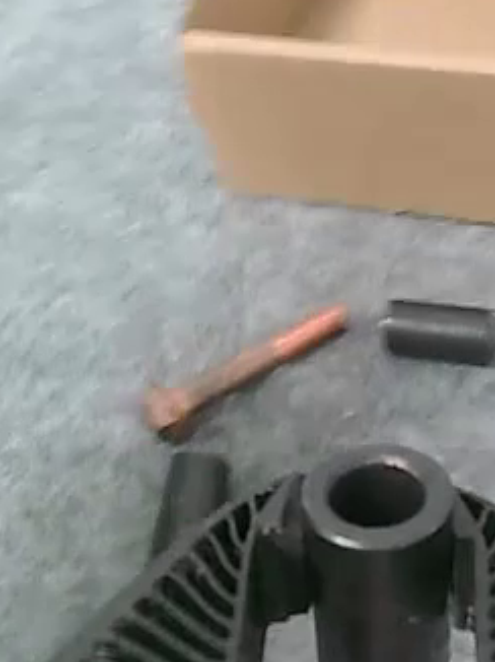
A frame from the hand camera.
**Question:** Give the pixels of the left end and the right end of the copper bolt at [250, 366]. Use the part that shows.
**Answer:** [146, 422] and [349, 312]

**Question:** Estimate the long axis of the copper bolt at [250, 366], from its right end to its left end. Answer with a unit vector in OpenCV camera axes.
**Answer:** (-0.85, 0.45, -0.26)

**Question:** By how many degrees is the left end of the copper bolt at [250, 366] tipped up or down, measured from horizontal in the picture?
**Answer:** down by 28 degrees

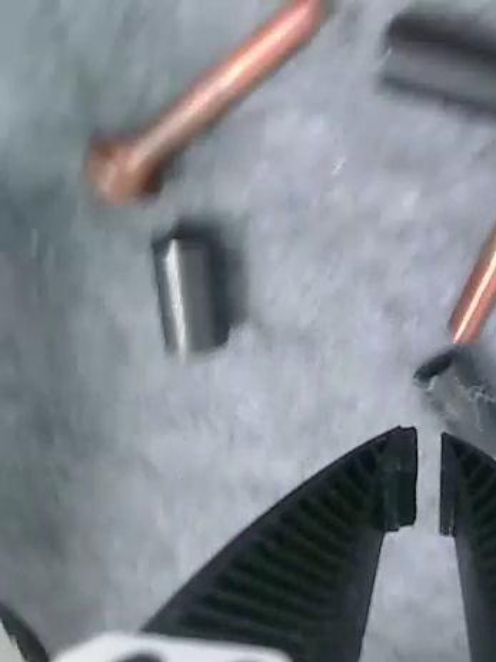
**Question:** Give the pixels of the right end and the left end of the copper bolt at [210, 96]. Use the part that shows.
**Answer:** [320, 0] and [98, 193]

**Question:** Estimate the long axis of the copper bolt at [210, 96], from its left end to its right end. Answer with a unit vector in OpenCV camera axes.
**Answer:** (0.71, -0.57, -0.41)

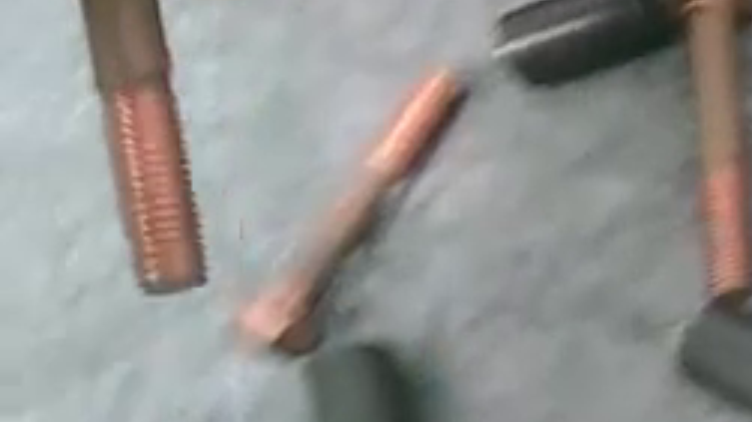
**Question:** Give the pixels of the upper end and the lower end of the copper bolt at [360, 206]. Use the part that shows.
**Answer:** [454, 73] and [261, 345]

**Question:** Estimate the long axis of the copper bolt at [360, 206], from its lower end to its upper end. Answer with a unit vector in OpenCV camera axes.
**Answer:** (0.53, -0.83, 0.18)

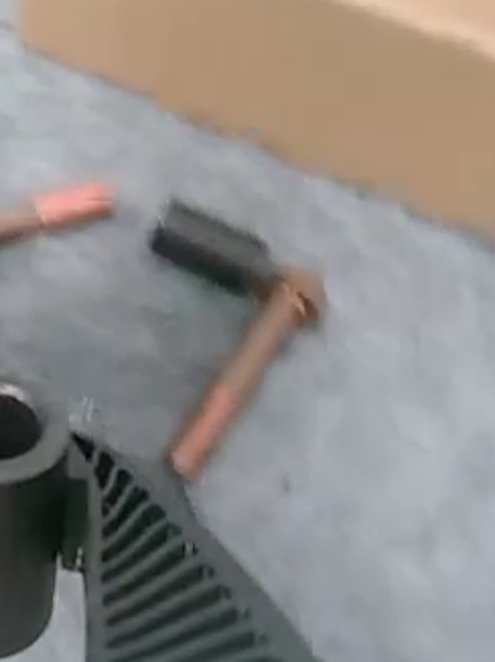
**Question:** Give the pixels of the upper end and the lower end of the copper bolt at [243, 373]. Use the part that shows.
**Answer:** [311, 272] and [176, 472]

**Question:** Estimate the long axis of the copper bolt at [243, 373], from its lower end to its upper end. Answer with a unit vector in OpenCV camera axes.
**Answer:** (0.48, -0.72, 0.50)

